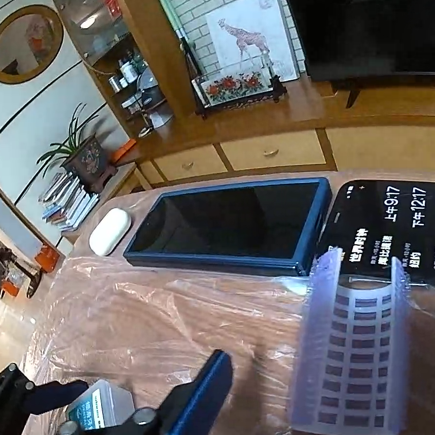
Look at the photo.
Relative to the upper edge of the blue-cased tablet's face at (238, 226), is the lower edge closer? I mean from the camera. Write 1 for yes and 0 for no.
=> 1
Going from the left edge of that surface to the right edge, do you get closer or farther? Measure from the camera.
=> Closer
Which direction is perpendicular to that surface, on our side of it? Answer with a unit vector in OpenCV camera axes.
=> [-0.49, -0.65, -0.58]
